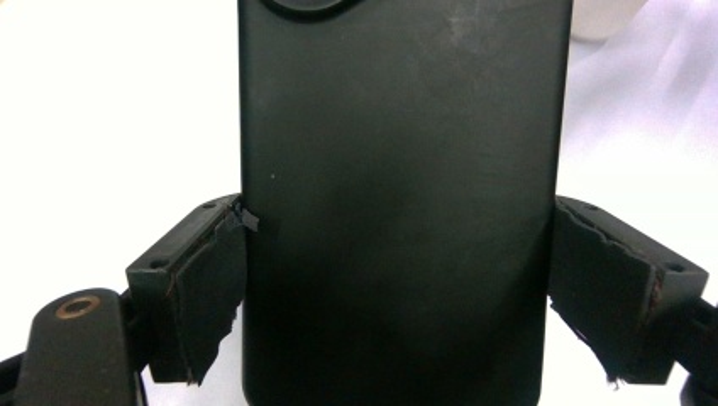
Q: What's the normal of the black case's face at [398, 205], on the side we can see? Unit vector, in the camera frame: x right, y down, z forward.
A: x=-0.05, y=0.09, z=-0.99
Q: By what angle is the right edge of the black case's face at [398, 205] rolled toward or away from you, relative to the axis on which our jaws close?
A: toward by 3°
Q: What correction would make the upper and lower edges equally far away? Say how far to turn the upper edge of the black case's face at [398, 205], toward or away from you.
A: turn it away from me by 6°
